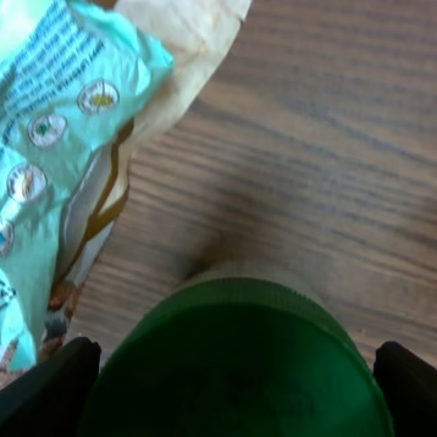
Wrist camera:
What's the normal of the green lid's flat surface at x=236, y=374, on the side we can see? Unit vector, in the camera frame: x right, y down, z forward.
x=-0.07, y=-0.03, z=-1.00

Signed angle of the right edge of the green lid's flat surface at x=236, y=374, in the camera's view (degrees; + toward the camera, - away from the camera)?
1

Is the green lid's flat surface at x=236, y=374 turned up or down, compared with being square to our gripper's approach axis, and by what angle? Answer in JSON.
{"direction": "up", "degrees": 26}

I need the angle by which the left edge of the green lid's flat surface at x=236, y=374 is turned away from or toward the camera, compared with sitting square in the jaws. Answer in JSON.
{"direction": "none", "degrees": 0}

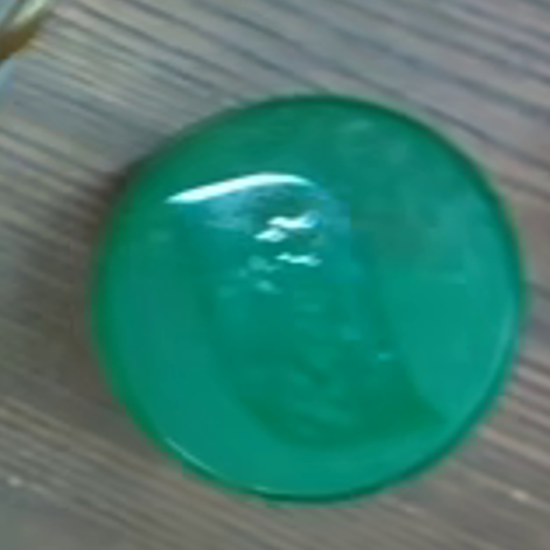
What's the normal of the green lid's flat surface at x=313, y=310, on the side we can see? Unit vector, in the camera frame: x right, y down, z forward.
x=0.14, y=0.09, z=-0.99

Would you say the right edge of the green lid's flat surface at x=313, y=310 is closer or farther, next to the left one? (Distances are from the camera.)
farther

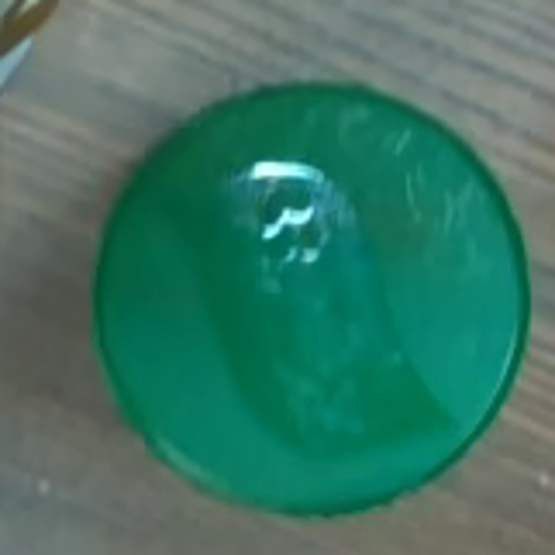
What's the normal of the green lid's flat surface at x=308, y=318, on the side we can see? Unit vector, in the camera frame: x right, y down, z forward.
x=0.09, y=0.10, z=-0.99

